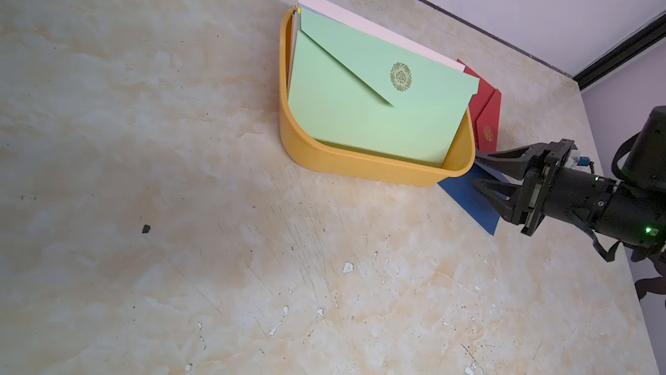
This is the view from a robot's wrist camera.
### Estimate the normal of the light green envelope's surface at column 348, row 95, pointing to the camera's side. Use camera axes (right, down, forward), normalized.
[0.20, 0.45, -0.87]

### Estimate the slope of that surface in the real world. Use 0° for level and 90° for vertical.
51 deg

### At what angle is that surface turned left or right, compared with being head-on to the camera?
right by 14 deg

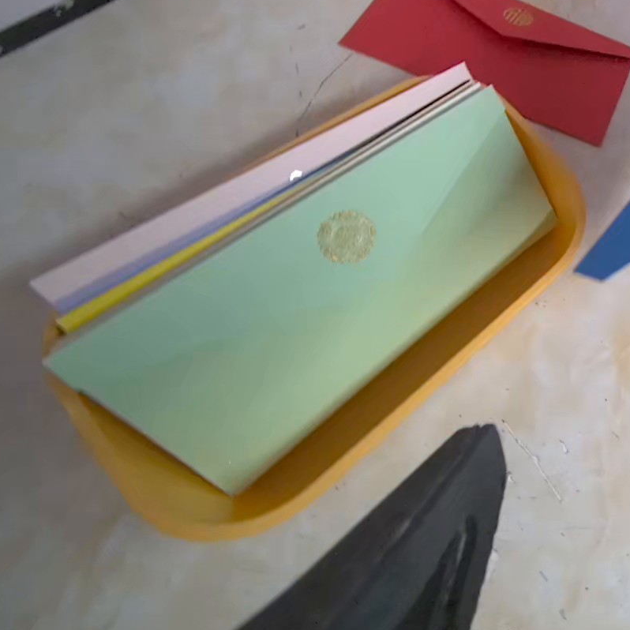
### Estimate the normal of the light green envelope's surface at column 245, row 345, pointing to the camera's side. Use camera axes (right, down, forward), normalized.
[0.29, 0.35, -0.89]

